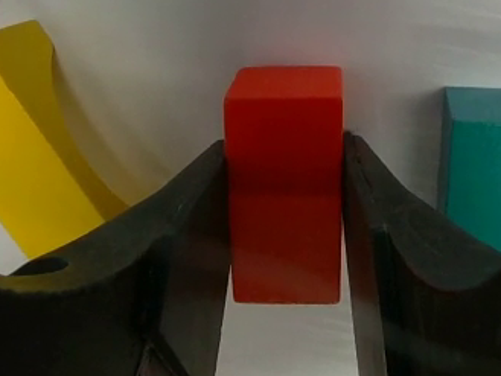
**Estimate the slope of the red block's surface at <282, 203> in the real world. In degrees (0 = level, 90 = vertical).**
8 degrees

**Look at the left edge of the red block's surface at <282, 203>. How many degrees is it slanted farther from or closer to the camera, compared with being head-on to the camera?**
4 degrees farther

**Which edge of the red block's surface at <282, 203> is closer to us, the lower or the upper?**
upper

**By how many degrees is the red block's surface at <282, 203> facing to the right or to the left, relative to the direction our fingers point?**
1 degree left

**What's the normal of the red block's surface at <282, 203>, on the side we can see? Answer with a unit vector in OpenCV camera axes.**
[-0.10, 0.49, -0.87]

